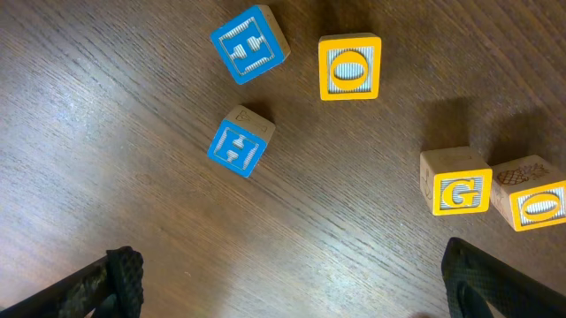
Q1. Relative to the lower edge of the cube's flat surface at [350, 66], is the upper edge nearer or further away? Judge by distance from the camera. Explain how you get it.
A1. Normal (right, down, forward): (-0.13, 0.47, -0.87)
Result: nearer

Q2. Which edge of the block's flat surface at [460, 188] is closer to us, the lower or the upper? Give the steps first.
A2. Normal (right, down, forward): (-0.16, 0.45, -0.88)
Result: upper

